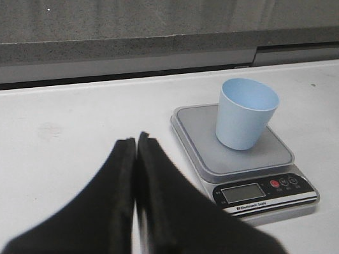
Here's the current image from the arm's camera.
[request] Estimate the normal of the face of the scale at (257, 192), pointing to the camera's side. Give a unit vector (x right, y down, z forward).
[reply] [0.17, -0.66, -0.73]
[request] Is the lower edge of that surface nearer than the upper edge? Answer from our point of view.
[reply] Yes.
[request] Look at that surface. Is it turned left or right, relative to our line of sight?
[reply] Right.
